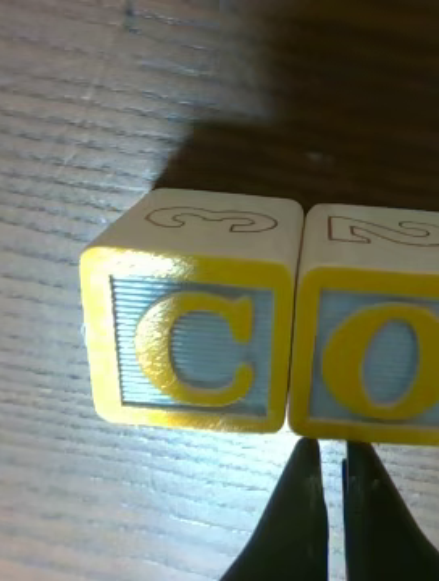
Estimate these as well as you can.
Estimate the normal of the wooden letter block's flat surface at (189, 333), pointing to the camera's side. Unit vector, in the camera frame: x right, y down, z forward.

[-0.20, 0.38, -0.90]

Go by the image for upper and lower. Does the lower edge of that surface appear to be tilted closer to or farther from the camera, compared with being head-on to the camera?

farther

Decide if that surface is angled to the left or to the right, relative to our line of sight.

left

